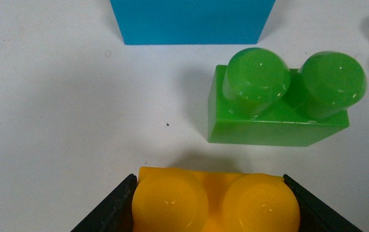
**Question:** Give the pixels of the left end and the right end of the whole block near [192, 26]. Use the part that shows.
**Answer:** [114, 27] and [271, 25]

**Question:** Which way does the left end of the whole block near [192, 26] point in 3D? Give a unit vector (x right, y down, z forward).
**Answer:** [-1.00, 0.01, 0.02]

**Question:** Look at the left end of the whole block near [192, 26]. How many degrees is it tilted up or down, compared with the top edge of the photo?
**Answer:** Down by 1 degree.

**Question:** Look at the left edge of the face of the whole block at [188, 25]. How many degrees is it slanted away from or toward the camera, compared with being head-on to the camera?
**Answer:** Toward the camera by 1 degree.

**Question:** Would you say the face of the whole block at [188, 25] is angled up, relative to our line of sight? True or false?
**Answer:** False.

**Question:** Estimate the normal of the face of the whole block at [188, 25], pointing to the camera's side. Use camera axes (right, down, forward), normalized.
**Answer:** [0.00, 0.93, -0.37]

